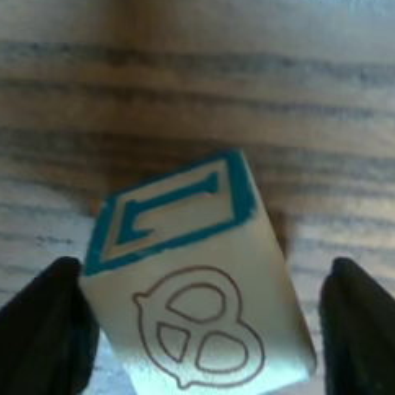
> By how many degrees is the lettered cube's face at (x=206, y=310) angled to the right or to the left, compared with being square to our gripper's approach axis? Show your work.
Normal (right, down, forward): (0.02, 0.36, -0.93)
Fingers: (0.00, -0.59, 0.81)
Result: To the right by 1 degree
